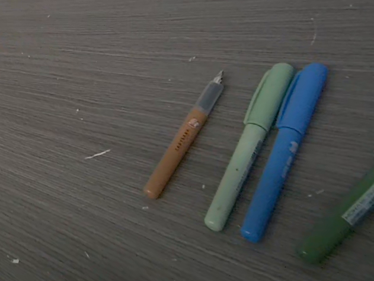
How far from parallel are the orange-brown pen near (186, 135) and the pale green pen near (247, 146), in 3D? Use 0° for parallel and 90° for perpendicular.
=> 4 deg
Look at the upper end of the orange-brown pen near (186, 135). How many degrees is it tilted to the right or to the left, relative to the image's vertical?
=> 31 deg to the right
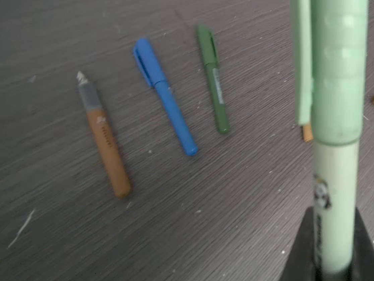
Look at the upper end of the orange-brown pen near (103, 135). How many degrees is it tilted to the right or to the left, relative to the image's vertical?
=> 19 deg to the left
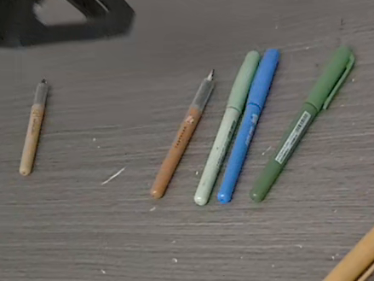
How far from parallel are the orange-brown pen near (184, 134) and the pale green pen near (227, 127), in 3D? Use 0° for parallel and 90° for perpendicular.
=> 4 deg
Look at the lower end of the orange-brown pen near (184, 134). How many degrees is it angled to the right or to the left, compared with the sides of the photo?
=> 26 deg to the left
